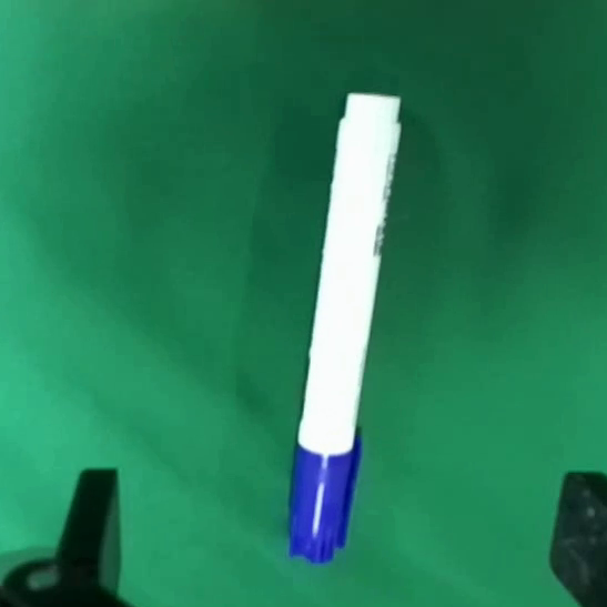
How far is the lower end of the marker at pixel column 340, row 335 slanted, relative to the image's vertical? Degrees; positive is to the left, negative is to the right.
7

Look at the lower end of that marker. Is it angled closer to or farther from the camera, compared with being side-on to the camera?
Farther from the camera

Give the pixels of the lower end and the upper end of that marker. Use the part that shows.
column 312, row 562 and column 369, row 94

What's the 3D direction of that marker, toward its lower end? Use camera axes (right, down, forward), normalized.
(-0.09, 0.96, 0.28)

